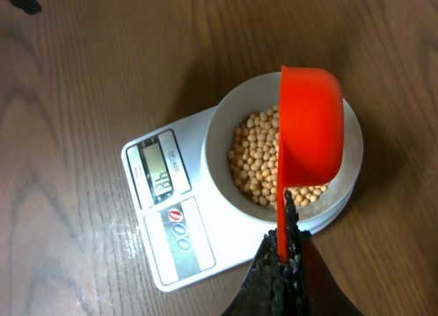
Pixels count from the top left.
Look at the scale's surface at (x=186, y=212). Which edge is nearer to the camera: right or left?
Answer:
Right
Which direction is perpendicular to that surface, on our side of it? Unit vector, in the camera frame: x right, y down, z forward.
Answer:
[-0.33, -0.19, -0.93]
